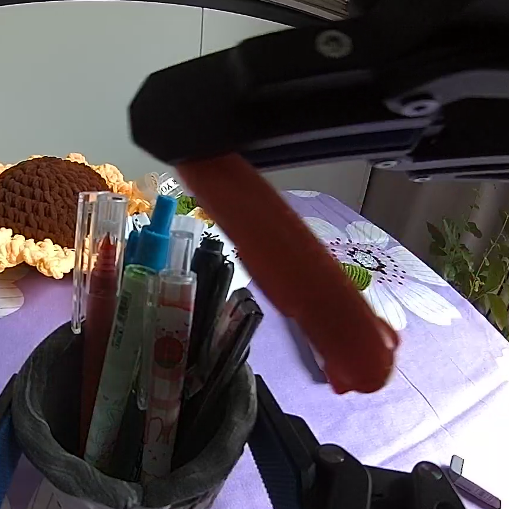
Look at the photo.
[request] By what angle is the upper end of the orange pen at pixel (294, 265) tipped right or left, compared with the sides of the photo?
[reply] left by 37 deg
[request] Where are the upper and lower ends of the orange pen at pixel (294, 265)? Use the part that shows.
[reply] (195, 149) and (378, 390)
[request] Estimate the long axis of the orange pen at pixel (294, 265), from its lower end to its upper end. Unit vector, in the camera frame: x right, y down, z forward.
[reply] x=-0.61, y=-0.77, z=0.16
